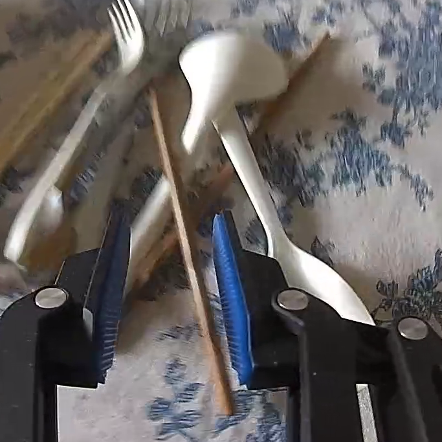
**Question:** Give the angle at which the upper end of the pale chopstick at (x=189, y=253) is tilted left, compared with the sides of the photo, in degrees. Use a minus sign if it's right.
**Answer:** 14

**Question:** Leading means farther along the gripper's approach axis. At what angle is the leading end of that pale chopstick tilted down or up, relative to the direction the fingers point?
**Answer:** up by 40 degrees

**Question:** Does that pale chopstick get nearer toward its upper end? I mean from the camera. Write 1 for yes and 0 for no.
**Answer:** 0

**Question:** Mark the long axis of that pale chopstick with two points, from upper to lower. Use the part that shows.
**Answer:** (x=150, y=88) and (x=230, y=415)

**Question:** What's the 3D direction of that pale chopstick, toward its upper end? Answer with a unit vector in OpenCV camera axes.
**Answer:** x=-0.26, y=-0.91, z=0.33

